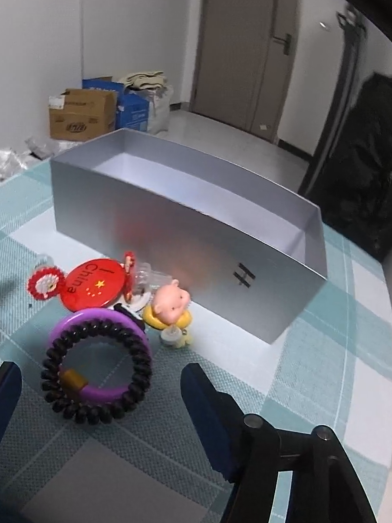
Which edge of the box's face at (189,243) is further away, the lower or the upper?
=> the lower edge
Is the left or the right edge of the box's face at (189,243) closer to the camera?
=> the right edge
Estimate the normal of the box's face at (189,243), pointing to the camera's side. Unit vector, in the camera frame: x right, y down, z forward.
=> x=-0.35, y=0.55, z=-0.76
